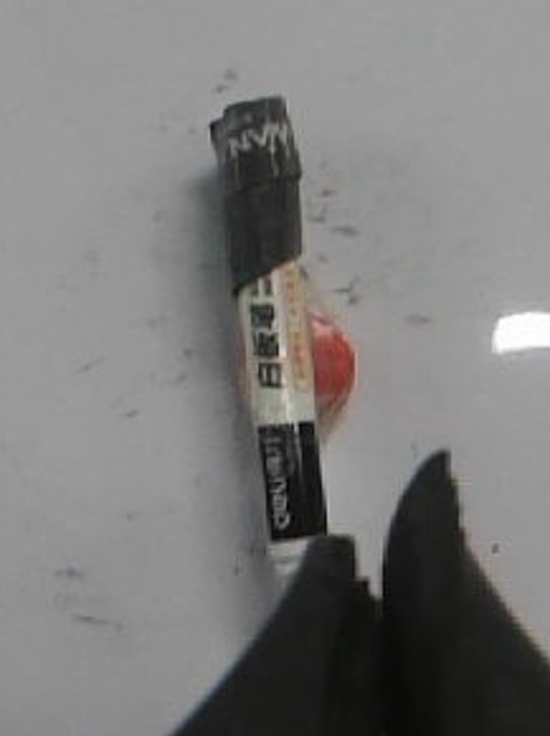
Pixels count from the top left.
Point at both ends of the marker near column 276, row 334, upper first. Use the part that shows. column 252, row 98 and column 300, row 567
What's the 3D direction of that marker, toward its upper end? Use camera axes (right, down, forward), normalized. [-0.10, -0.99, 0.06]
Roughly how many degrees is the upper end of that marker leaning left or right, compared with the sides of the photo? 6° left
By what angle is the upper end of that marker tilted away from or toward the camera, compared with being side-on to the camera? 5° away
